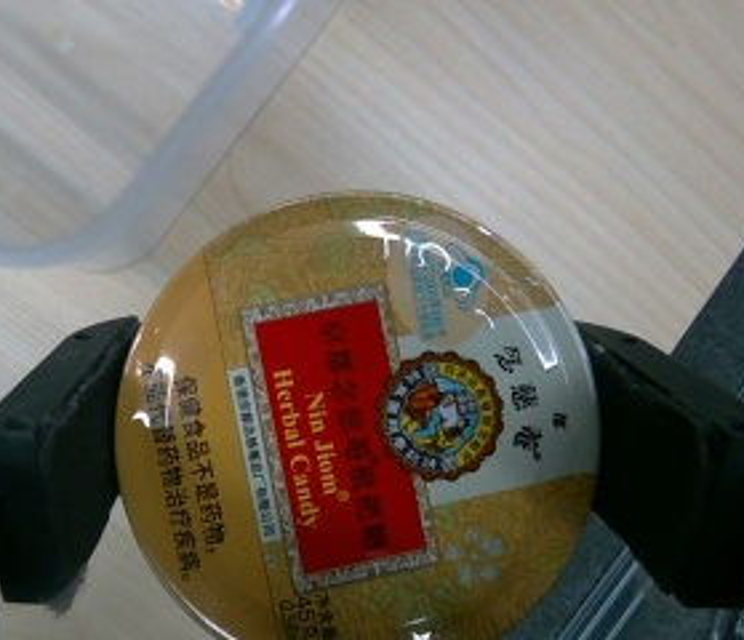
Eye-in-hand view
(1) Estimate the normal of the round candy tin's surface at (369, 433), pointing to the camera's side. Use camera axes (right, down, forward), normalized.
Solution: x=0.17, y=-0.07, z=-0.98
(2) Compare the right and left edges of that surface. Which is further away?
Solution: Right
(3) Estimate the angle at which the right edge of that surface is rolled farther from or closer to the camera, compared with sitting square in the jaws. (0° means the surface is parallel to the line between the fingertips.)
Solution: Farther by 2 degrees
